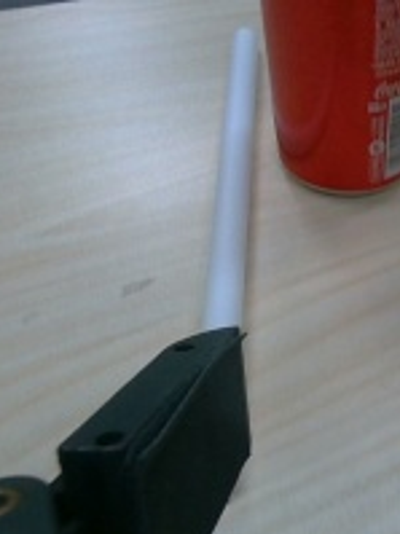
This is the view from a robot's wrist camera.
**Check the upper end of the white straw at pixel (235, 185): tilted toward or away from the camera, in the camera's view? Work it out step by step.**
Ends: upper (248, 27); lower (223, 329)
Axis, lower to upper (right, down, forward): x=0.10, y=-0.76, z=0.65
Result: away

